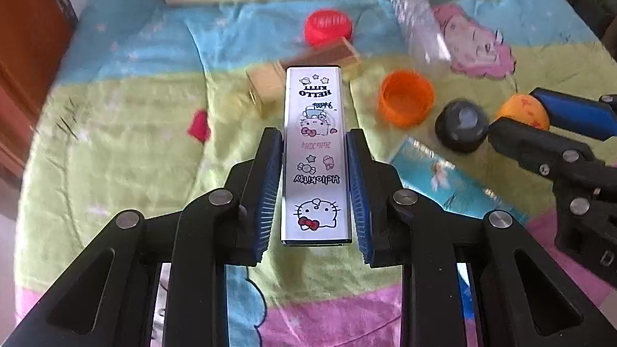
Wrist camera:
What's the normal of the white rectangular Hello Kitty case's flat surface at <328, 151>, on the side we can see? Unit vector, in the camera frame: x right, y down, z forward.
x=0.04, y=-0.26, z=-0.96

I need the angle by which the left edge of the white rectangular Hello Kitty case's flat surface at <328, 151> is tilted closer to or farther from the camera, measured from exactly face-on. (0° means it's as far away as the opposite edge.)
6 degrees closer

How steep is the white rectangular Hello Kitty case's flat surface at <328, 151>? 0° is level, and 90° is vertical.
6 degrees

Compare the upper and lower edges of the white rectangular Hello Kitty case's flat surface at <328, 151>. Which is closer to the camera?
lower

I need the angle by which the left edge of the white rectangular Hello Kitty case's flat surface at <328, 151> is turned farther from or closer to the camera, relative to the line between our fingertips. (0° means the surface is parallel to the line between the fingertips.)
3 degrees closer

